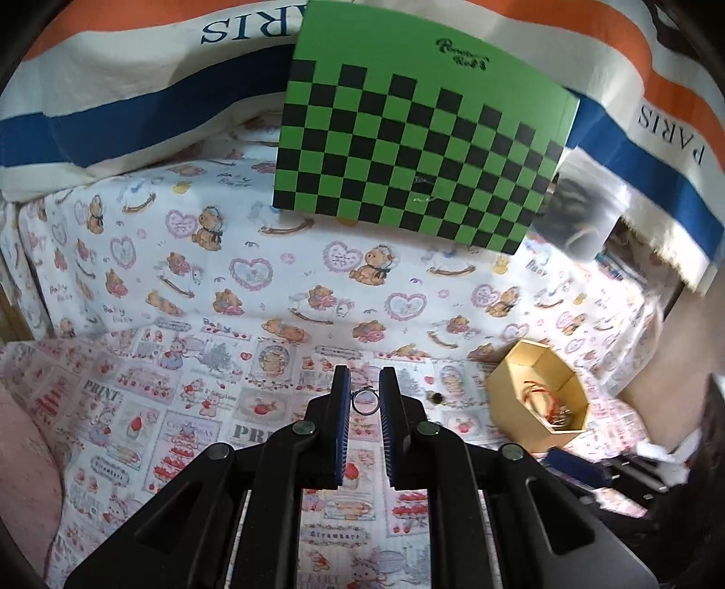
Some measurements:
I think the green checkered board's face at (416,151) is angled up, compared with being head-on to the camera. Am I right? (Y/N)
N

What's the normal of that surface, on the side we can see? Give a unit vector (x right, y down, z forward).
[0.03, 0.65, -0.76]

